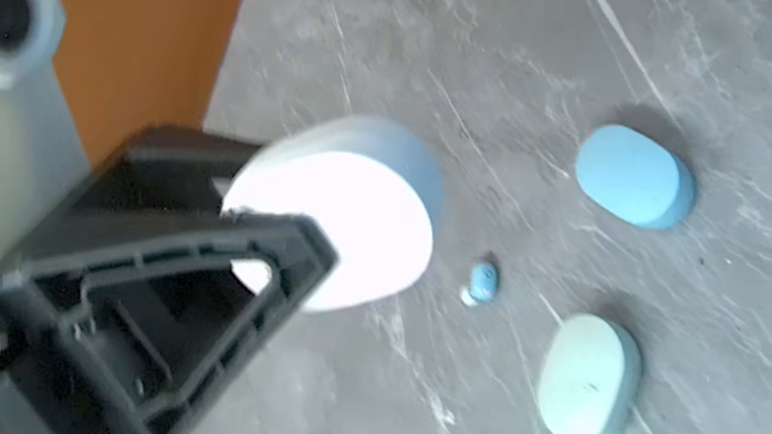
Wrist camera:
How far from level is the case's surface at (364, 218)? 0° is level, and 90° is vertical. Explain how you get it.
Normal (right, down, forward): (-0.14, 0.48, -0.86)
Up: (-0.68, -0.22, -0.69)
Result: 54°
